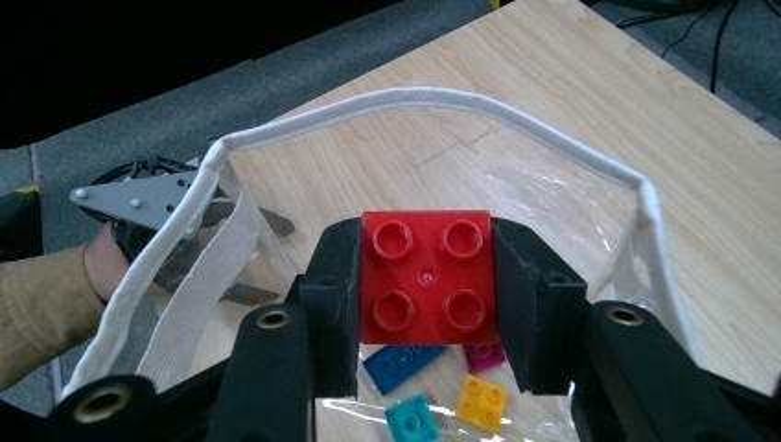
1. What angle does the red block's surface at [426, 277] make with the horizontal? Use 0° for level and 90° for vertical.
20 degrees.
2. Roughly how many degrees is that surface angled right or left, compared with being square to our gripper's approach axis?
Left by 5 degrees.
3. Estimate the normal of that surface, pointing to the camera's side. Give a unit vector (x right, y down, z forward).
(-0.07, -0.13, -0.99)
